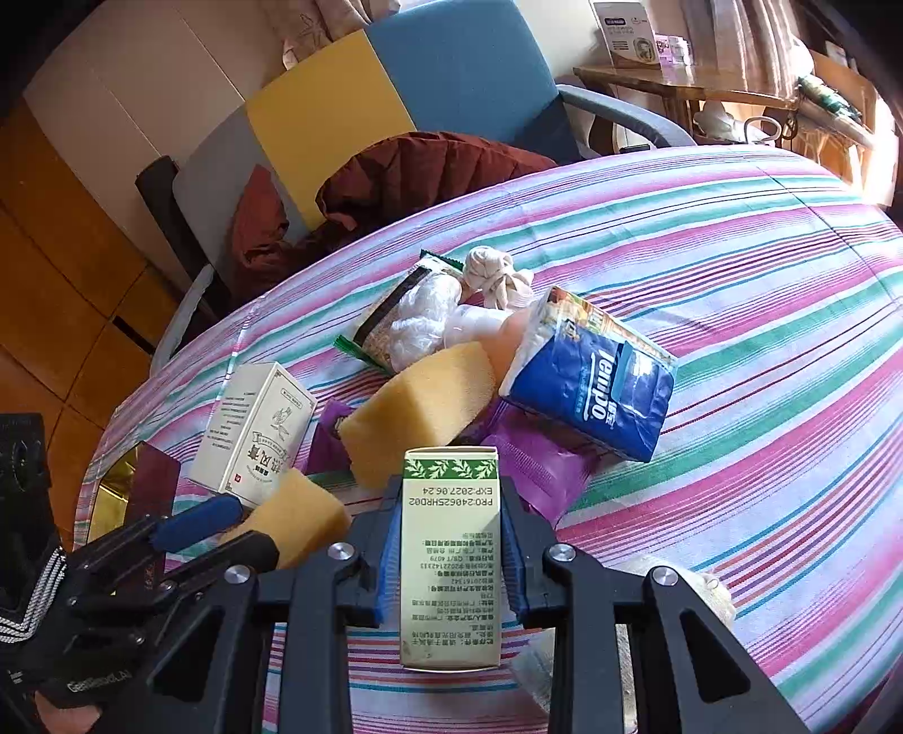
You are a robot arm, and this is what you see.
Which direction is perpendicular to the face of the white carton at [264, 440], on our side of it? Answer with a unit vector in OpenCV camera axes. x=0.91, y=-0.05, z=-0.41
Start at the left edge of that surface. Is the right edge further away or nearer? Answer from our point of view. further away
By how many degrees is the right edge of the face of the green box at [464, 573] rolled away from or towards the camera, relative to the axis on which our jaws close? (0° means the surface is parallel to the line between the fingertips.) towards by 4°
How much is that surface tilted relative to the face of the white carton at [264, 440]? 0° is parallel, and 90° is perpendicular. 71°
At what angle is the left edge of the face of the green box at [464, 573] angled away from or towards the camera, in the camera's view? away by 1°
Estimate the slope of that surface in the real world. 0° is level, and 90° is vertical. 18°
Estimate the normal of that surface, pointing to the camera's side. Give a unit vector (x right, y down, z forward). x=-0.05, y=-0.54, z=-0.84
